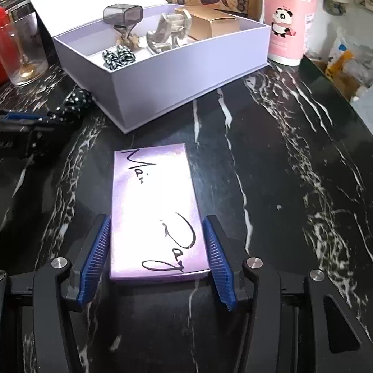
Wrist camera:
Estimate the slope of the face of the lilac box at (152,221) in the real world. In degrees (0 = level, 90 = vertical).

3 deg

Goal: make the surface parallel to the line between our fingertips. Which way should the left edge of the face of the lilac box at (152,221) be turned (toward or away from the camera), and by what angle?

turn it toward the camera by 4 deg

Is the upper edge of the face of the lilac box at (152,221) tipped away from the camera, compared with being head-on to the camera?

yes

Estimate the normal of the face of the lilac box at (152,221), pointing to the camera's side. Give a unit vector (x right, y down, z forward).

x=0.04, y=-0.55, z=-0.83

